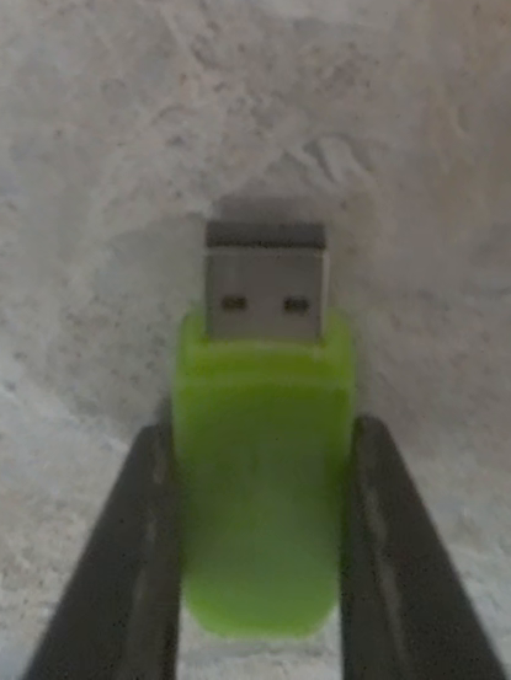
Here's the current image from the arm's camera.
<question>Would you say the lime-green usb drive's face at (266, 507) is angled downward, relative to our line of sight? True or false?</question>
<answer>True</answer>
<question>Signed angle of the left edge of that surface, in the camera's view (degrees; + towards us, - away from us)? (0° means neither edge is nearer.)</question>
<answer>0</answer>
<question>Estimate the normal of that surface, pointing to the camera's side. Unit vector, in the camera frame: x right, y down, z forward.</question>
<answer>x=-0.01, y=0.57, z=-0.82</answer>
